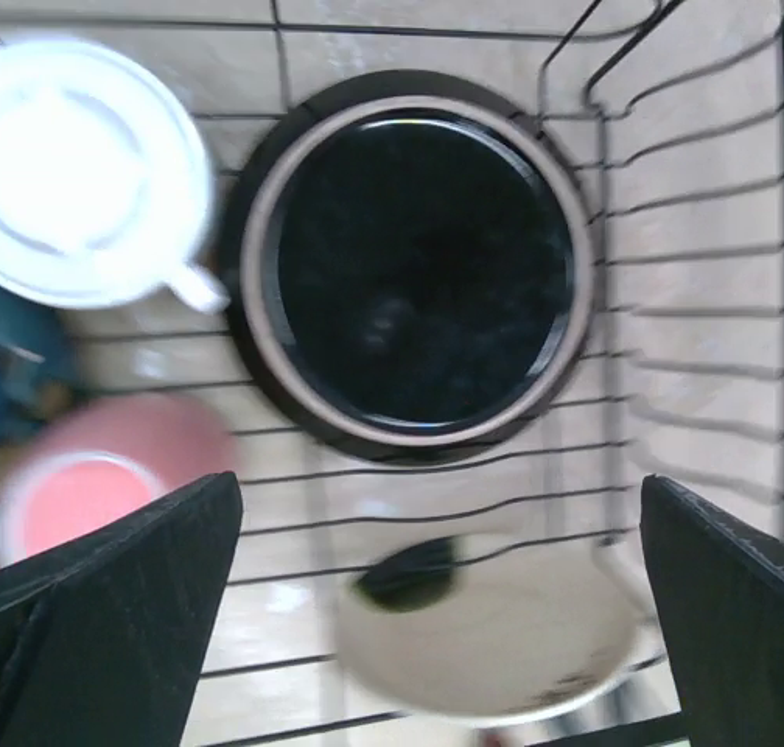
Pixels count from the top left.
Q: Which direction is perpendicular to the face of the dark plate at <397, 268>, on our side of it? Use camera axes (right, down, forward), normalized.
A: (0.12, 0.12, -0.98)
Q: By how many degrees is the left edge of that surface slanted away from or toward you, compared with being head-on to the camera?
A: Toward by 7 degrees
